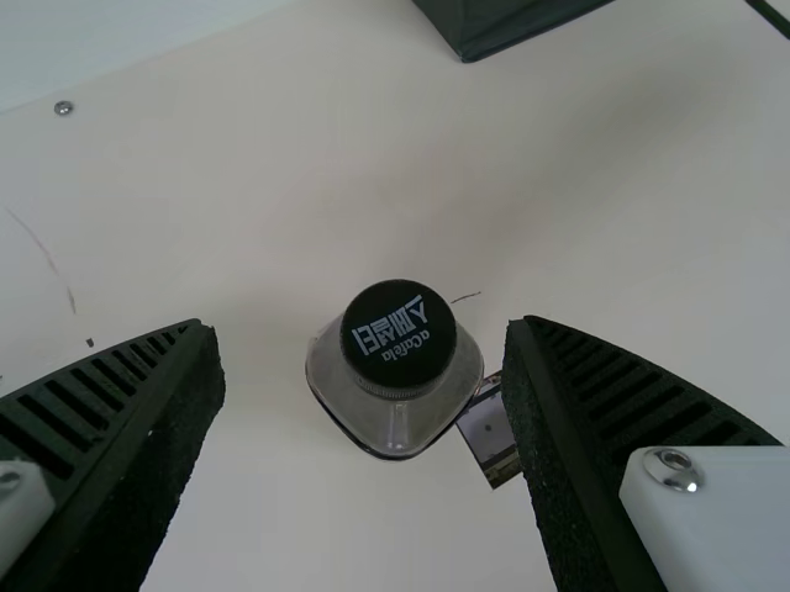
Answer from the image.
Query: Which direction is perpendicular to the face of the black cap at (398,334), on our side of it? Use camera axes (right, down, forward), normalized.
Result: [0.03, -0.35, -0.94]
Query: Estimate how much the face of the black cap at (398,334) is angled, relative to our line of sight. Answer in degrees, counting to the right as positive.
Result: 2
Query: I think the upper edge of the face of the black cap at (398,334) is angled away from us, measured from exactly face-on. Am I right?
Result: Yes.
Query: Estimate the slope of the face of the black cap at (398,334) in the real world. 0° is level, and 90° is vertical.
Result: 0°.
